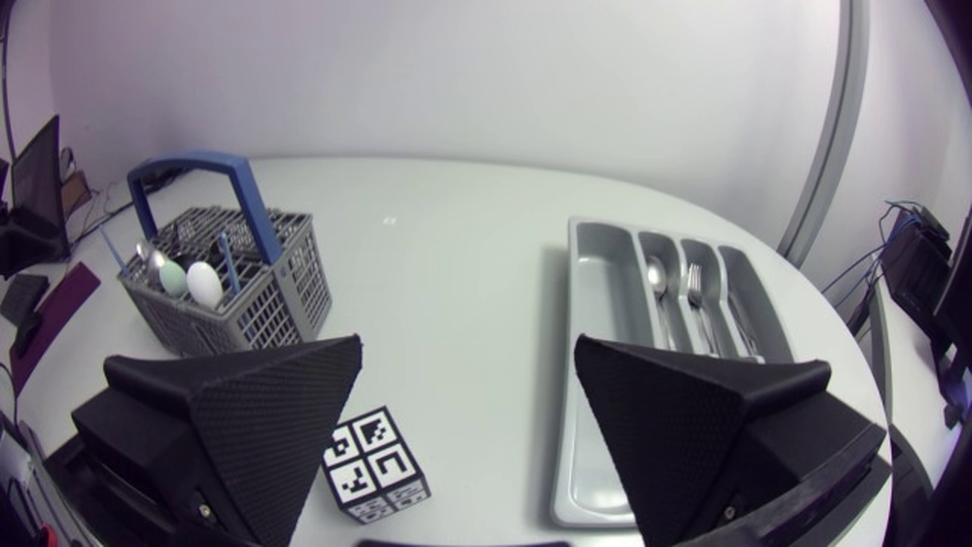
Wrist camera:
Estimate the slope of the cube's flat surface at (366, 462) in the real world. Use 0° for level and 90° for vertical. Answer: 0 degrees.
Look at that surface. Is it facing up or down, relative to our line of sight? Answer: Up.
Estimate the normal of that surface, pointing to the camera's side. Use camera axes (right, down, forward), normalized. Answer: x=0.05, y=-0.77, z=-0.64
